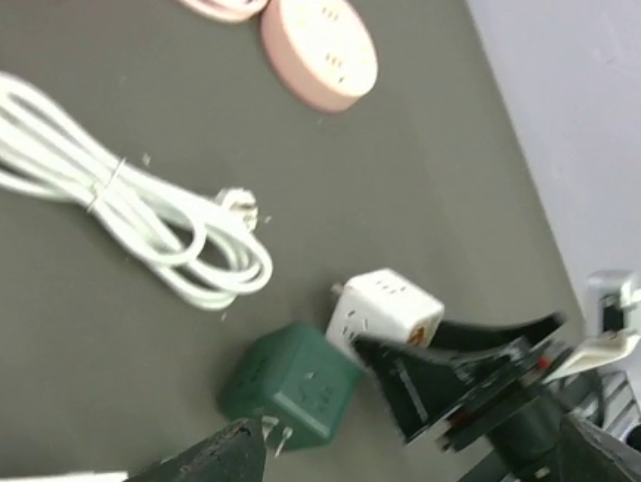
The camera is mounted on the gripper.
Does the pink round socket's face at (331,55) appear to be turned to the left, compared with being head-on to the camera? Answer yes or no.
no
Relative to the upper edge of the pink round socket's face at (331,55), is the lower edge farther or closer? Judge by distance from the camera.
closer
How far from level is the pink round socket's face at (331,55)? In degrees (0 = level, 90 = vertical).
3°
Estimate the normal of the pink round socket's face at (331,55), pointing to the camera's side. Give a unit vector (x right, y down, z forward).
[0.60, -0.32, -0.73]
